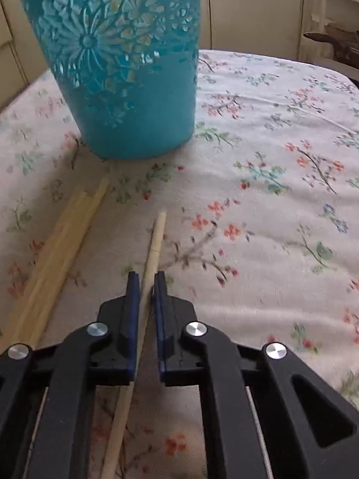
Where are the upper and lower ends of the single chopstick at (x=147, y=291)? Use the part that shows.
(x=160, y=210) and (x=134, y=370)

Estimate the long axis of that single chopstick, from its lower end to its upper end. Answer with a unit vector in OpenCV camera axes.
[0.08, -0.84, 0.53]

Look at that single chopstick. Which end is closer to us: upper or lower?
lower

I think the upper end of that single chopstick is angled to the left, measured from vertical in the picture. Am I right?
no

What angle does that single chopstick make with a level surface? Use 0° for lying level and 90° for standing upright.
1 degree

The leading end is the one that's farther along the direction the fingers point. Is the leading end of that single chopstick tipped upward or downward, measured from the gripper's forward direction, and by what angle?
39 degrees up

